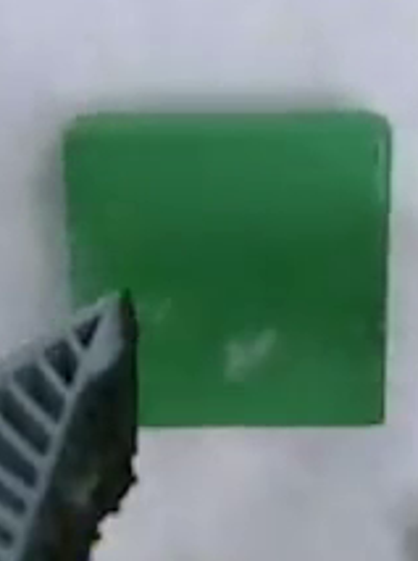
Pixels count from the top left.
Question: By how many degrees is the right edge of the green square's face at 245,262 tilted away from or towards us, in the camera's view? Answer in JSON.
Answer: {"direction": "towards", "degrees": 1}

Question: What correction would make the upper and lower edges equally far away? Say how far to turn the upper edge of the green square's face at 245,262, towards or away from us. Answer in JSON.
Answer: {"turn": "away", "degrees": 18}

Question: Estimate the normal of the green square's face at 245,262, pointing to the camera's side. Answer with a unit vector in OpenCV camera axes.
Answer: x=-0.05, y=0.32, z=-0.94

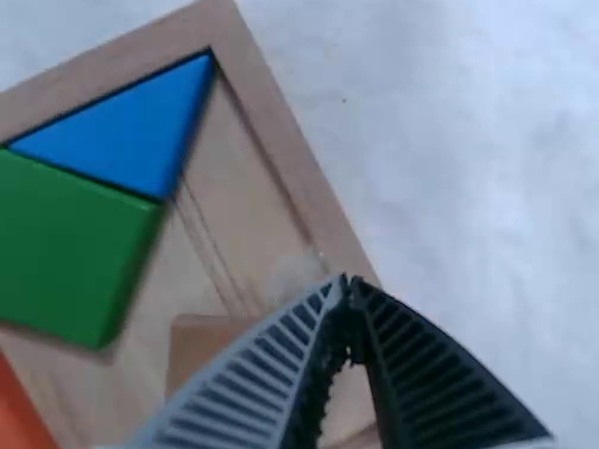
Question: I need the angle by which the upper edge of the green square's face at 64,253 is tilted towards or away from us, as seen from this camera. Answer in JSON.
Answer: {"direction": "towards", "degrees": 8}

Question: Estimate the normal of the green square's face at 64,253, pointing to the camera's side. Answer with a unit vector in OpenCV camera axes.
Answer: x=-0.03, y=0.09, z=-1.00

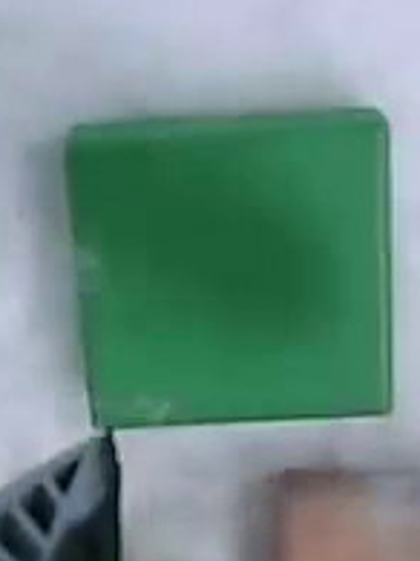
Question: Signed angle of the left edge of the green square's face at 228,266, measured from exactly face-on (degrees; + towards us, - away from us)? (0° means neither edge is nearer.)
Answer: 1

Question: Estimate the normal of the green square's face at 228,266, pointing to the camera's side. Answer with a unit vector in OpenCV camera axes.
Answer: x=0.00, y=0.33, z=-0.94

